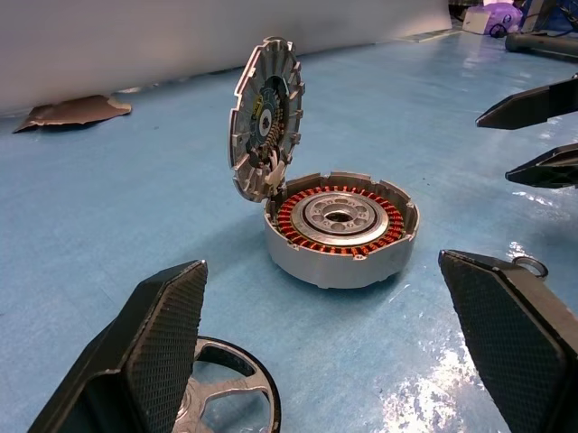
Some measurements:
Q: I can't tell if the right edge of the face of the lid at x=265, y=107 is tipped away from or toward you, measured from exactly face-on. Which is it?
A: away
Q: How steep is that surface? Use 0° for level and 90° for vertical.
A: 87 degrees
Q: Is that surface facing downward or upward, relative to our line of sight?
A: down
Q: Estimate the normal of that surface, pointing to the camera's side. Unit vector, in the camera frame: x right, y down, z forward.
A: x=0.90, y=0.32, z=-0.29
